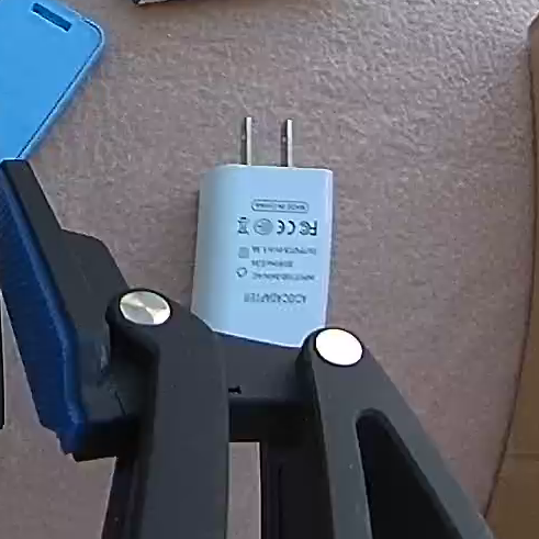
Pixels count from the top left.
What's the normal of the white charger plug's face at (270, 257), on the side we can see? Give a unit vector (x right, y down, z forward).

x=0.36, y=-0.11, z=-0.93

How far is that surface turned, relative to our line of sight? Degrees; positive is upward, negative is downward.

8

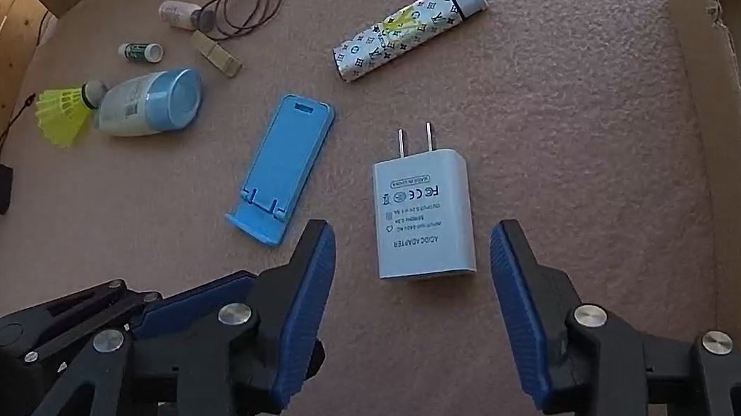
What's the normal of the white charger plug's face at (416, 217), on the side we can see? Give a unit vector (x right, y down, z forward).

x=-0.48, y=-0.18, z=-0.86

